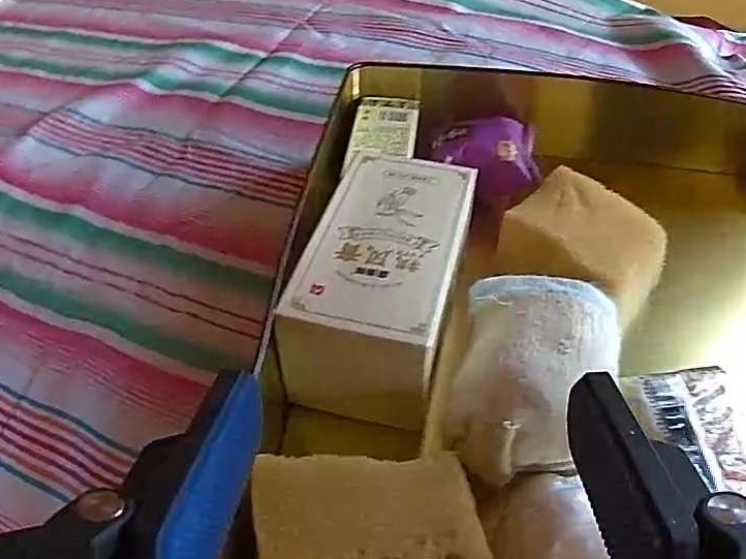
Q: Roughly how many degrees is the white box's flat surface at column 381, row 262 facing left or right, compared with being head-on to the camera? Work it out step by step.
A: Normal (right, down, forward): x=-0.01, y=-0.69, z=-0.72
Result: 0 degrees
